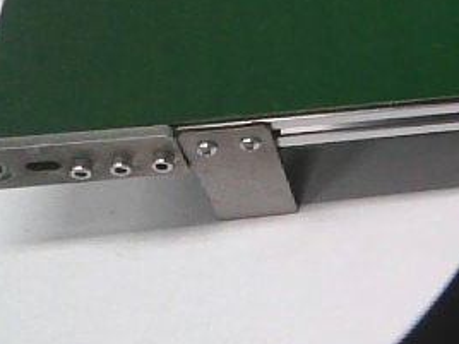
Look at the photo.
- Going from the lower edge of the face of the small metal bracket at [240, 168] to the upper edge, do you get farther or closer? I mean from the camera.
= closer
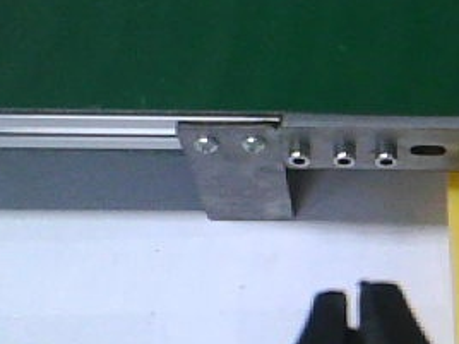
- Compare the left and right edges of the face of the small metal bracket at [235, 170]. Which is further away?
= left
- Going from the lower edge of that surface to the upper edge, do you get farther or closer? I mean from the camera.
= closer
